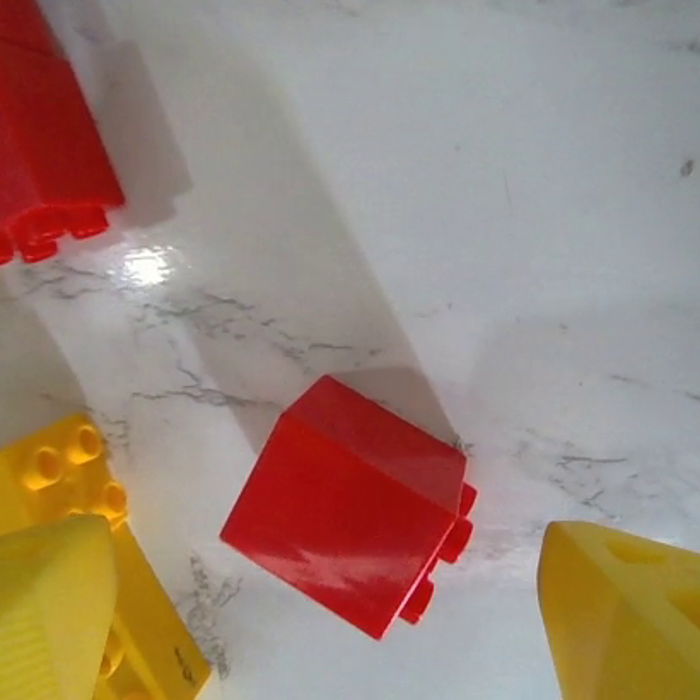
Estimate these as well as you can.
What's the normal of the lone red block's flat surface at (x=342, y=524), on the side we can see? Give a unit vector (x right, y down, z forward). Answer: x=-0.22, y=0.18, z=-0.96
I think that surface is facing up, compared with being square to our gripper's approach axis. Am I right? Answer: yes
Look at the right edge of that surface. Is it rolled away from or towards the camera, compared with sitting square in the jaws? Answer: towards
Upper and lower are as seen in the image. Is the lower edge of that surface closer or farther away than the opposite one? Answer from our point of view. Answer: farther away
